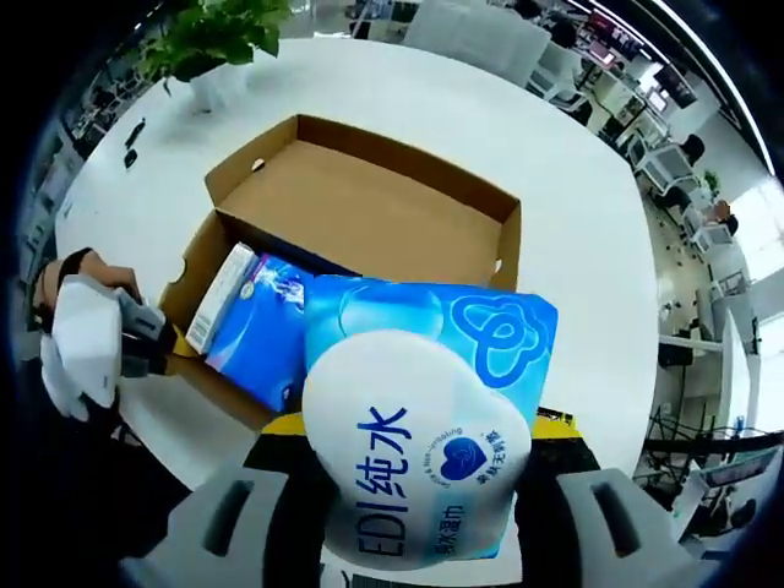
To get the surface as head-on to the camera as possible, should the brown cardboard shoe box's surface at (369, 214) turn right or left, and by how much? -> Turn it 10 degrees left.
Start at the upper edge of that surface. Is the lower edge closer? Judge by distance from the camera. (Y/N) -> Y
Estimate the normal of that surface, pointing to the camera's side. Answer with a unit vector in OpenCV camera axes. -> (0.19, -0.45, -0.87)
